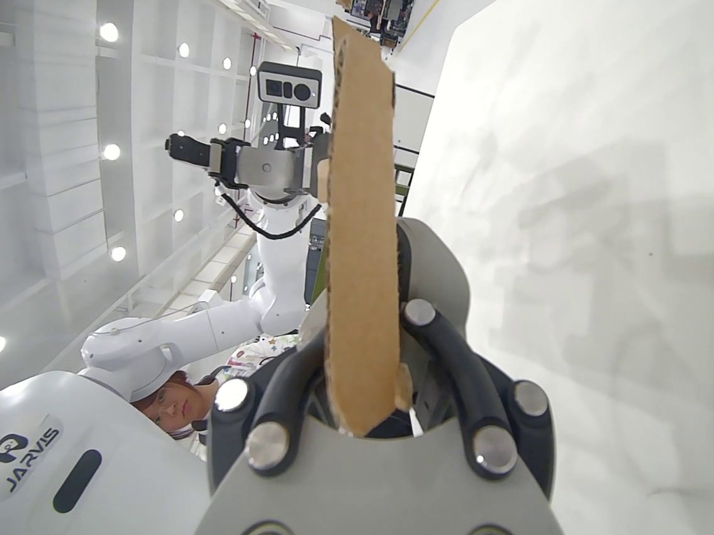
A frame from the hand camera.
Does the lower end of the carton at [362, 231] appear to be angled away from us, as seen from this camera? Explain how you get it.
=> Ends: lower [366, 437]; upper [359, 18]
Axis, upper to lower (right, down, forward): (0.02, 0.99, -0.11)
Result: no
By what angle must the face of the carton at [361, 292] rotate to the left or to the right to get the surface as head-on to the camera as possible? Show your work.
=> Normal (right, down, forward): (0.37, -0.09, -0.92)
Result: turn it 23° to the left
